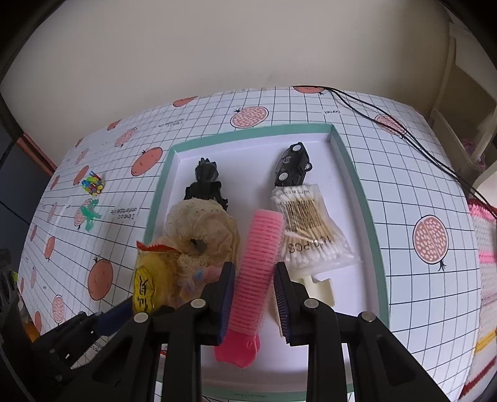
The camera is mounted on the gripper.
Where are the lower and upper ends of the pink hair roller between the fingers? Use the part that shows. column 234, row 366 and column 269, row 210
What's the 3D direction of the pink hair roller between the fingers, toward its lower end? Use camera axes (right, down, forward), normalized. (-0.21, 0.90, -0.37)
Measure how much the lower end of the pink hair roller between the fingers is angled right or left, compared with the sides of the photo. 12 deg left
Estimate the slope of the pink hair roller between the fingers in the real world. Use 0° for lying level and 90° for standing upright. 7 deg
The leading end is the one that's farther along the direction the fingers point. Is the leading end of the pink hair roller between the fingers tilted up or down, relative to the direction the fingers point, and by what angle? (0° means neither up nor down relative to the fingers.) 58 deg up
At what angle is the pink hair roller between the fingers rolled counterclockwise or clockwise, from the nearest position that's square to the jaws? 14 deg clockwise
